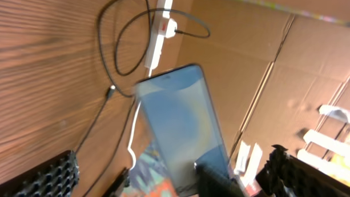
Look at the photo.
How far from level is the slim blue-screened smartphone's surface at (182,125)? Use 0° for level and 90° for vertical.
72°
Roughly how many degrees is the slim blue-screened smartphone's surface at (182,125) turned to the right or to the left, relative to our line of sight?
8° right
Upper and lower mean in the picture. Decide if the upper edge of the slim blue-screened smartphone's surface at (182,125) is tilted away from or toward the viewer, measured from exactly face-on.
toward
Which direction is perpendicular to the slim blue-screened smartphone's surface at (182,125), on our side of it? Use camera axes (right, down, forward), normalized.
x=0.09, y=0.24, z=-0.97
